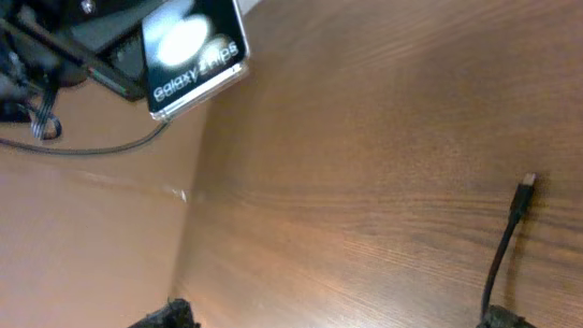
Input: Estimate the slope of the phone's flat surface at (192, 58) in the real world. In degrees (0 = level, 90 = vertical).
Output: 31°
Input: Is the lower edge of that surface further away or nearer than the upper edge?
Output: nearer
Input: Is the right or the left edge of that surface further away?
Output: the left edge
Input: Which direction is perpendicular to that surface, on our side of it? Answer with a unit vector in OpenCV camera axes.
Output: x=-0.47, y=-0.29, z=-0.84
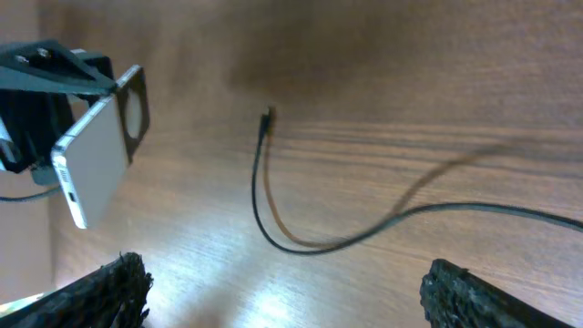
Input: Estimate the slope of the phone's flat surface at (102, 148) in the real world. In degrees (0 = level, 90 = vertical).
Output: 47°
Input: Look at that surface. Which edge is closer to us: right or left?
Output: the left edge
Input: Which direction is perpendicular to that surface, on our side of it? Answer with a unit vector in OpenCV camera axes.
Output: x=0.99, y=0.05, z=0.12
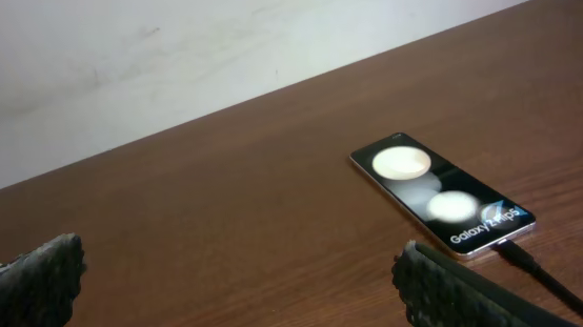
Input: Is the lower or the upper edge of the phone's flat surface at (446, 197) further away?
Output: the upper edge
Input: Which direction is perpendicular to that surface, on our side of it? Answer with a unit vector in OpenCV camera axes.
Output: x=-0.23, y=-0.78, z=-0.57
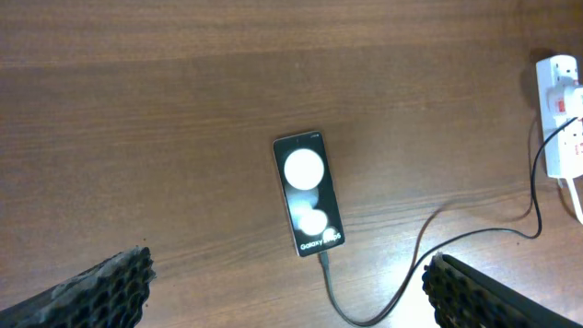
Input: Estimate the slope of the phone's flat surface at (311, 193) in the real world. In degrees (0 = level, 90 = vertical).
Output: 1°
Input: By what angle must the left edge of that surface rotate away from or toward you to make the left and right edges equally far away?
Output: turn it 16° away from me
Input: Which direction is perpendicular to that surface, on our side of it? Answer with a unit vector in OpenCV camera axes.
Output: x=0.21, y=0.00, z=-0.98
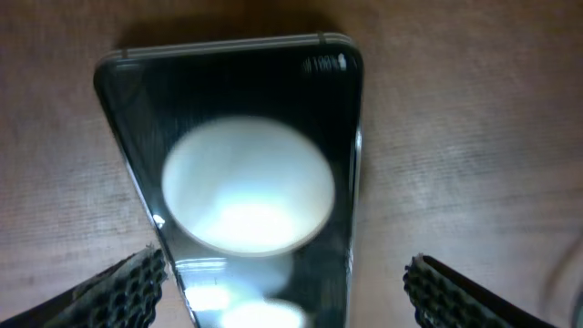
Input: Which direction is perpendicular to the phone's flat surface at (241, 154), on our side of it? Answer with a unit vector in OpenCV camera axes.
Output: x=0.04, y=0.48, z=-0.88
